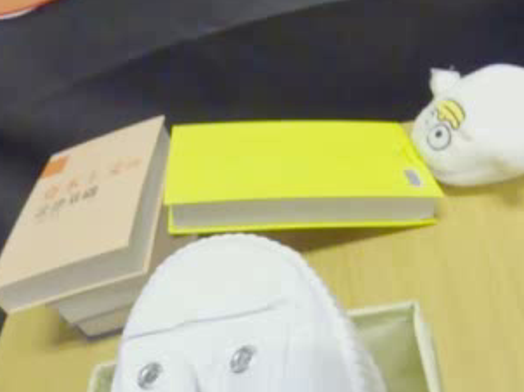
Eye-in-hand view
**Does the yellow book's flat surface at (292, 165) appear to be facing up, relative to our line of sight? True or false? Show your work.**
Normal (right, down, forward): x=0.04, y=-0.80, z=-0.59
Result: True

